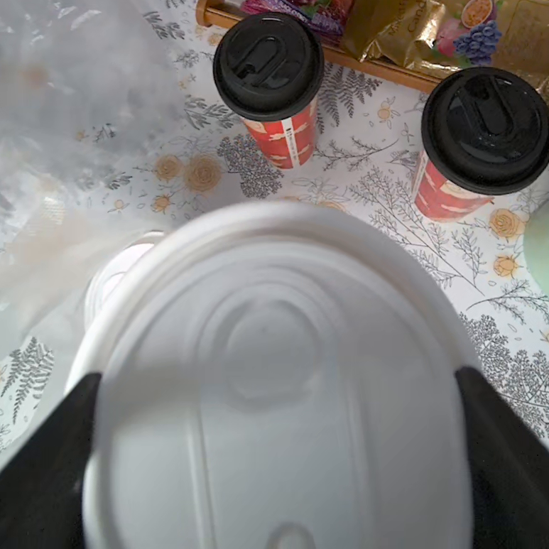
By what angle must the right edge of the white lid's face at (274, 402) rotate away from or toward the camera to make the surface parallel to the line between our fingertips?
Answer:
turn it away from the camera by 2 degrees
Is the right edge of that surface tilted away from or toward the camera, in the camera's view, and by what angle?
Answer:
toward by 2 degrees
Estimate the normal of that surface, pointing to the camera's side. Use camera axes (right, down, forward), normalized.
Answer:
(-0.03, -0.15, -0.99)
